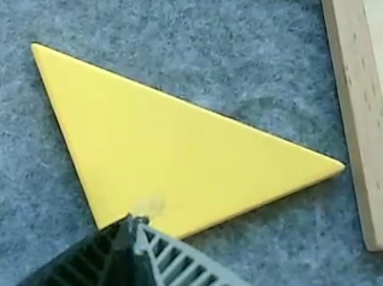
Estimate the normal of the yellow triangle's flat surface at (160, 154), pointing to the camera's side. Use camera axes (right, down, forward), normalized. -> x=0.03, y=-0.25, z=-0.97
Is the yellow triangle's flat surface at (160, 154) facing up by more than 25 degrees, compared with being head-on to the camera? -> no
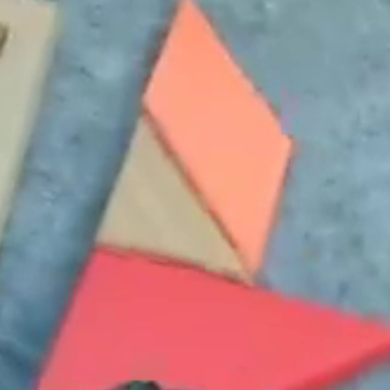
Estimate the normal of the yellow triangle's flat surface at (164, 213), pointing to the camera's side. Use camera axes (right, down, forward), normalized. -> x=0.08, y=-0.49, z=-0.87
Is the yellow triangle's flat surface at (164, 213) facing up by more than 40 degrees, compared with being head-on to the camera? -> no
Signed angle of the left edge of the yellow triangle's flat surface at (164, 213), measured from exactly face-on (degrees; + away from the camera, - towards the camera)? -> -4
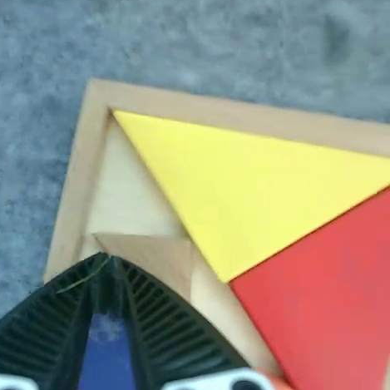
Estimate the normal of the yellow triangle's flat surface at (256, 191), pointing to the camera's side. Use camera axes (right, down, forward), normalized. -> x=-0.03, y=-0.08, z=-1.00
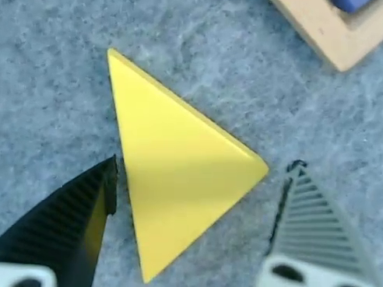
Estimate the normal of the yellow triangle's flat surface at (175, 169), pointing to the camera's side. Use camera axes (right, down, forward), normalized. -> x=0.17, y=0.49, z=-0.85
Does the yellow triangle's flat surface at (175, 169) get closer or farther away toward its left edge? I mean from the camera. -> closer
